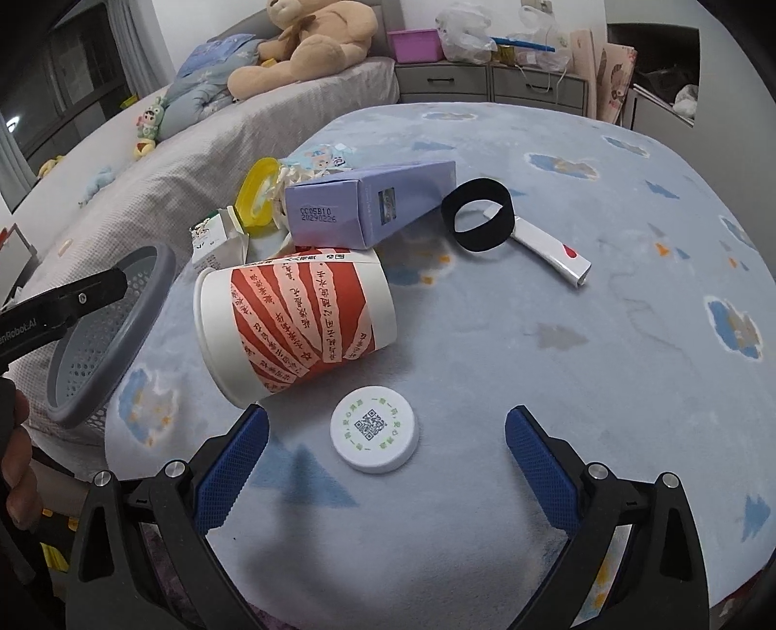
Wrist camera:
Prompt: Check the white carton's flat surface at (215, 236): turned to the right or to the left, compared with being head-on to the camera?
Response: Left.

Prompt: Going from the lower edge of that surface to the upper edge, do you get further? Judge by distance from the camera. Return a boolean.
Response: True

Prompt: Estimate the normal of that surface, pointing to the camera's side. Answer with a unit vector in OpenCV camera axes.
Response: x=-0.18, y=-0.60, z=-0.78

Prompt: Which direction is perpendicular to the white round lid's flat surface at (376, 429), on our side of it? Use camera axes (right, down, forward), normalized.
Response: x=-0.17, y=-0.56, z=-0.81

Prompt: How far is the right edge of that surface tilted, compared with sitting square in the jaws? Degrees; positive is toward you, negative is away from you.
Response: 10

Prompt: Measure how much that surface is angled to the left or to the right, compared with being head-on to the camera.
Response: Left by 12 degrees.

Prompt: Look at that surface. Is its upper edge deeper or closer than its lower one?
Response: Deeper.

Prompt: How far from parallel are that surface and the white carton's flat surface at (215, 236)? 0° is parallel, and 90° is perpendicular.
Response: 3 degrees.

